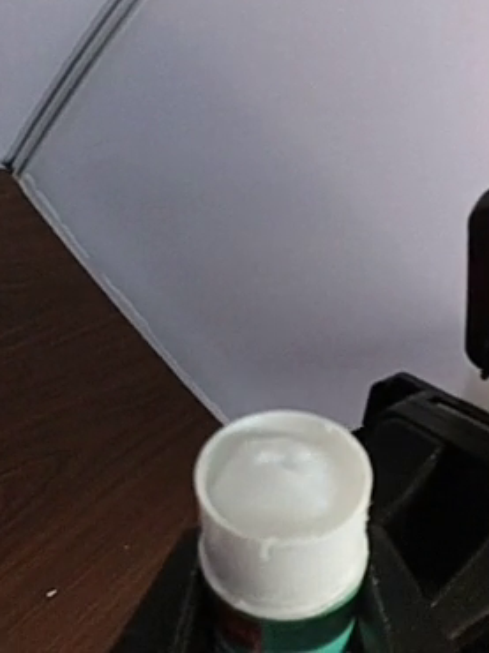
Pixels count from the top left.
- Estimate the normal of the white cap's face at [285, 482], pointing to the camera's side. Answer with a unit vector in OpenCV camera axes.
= [-0.08, -0.72, -0.69]
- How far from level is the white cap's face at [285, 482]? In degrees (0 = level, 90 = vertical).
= 43°.
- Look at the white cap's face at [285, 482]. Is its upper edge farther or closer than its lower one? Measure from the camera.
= Farther.
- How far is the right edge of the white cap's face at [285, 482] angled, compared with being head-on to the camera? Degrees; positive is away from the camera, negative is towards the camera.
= -2
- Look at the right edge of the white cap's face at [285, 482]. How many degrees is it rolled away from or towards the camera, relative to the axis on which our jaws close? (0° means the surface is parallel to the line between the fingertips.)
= Towards the camera by 2°.
